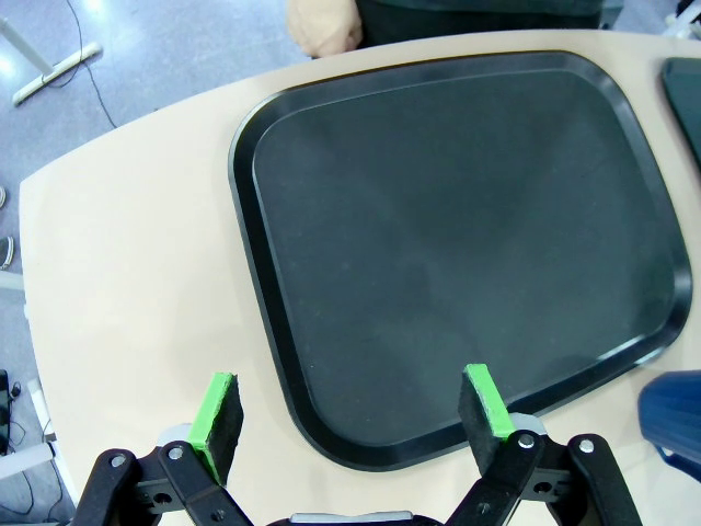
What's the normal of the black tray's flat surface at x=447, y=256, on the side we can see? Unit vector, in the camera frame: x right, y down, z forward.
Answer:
(0.04, -0.16, -0.99)
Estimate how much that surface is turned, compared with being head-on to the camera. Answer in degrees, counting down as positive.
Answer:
-10
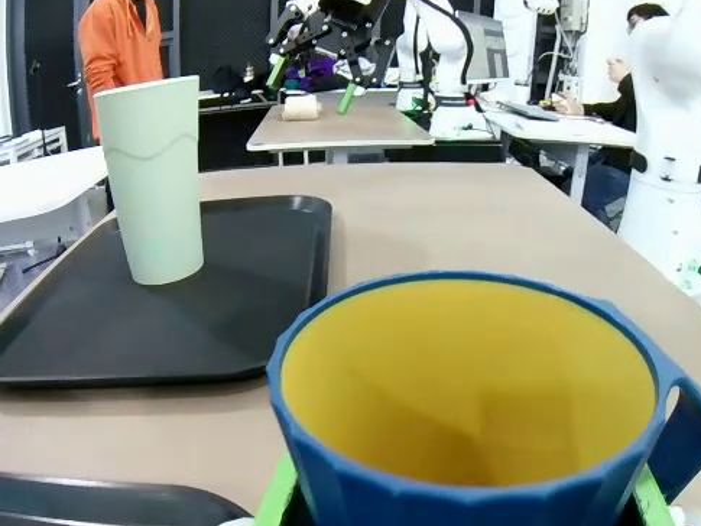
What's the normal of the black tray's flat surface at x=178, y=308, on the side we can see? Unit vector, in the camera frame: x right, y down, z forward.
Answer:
(-0.03, -0.92, -0.39)
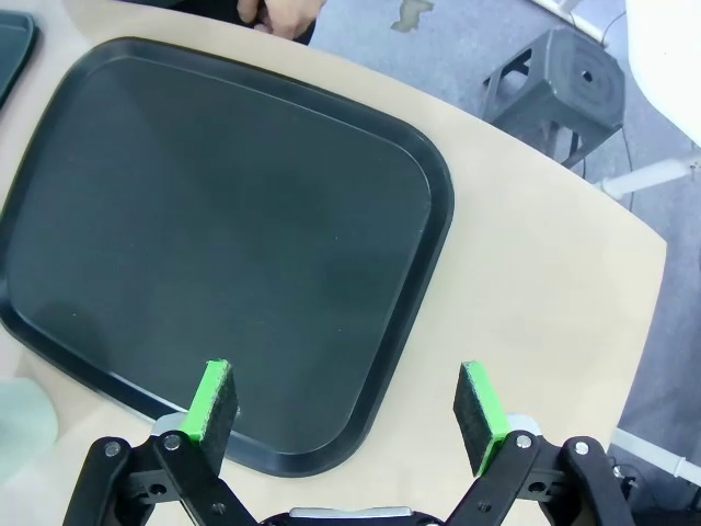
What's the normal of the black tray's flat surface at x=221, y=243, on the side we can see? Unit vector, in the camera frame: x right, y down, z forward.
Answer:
(0.07, -0.05, -1.00)
